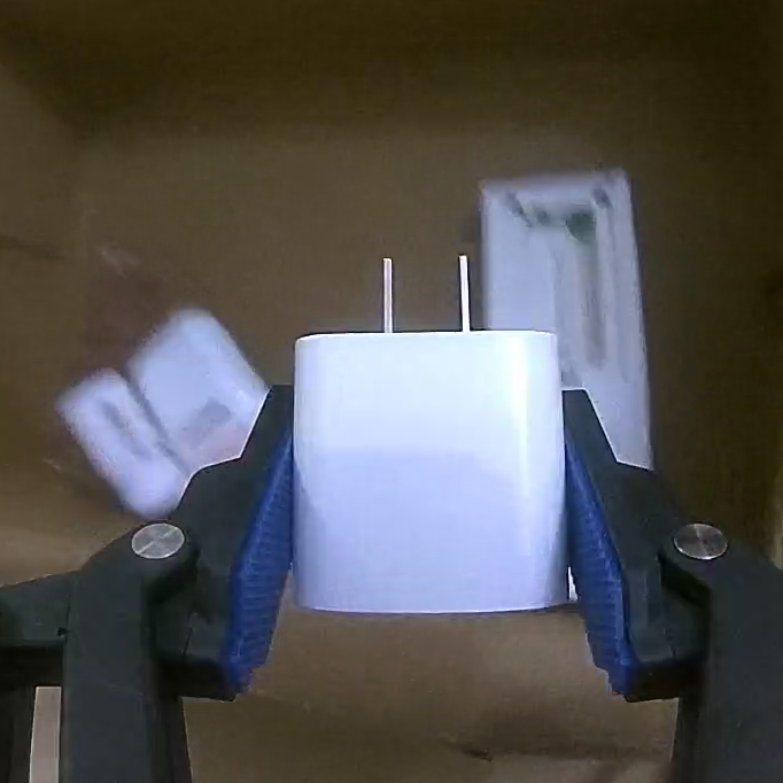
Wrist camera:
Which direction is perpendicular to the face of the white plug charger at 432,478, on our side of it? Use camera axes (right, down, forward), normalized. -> [-0.11, -0.13, -0.99]
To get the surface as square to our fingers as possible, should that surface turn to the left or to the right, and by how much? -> Turn it 4° right
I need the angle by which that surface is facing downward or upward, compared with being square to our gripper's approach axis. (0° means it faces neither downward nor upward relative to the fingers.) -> 35° up
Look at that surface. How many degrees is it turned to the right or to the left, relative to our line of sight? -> 3° left
